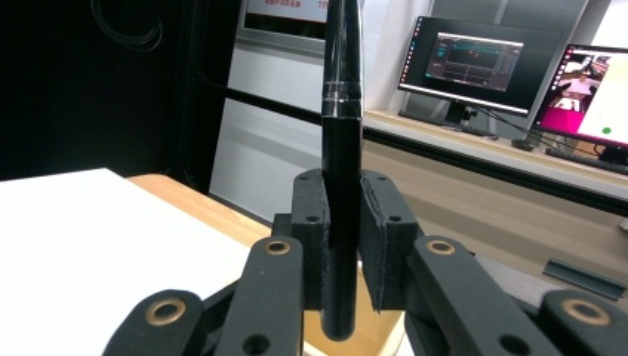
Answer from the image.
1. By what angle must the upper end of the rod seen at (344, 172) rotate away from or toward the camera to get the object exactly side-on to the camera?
Turn it 9 degrees away from the camera
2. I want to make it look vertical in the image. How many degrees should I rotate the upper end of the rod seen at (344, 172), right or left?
Turn it 1 degree left
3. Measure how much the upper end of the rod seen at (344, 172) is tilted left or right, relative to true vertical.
14 degrees left
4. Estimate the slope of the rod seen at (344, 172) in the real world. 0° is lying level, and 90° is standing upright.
75 degrees
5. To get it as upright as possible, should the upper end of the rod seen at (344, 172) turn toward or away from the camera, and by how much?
Turn it 7 degrees toward the camera
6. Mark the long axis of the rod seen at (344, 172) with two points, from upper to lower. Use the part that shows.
(345, 0) and (342, 340)
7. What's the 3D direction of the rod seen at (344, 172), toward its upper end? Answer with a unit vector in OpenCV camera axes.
x=0.00, y=-0.99, z=-0.14
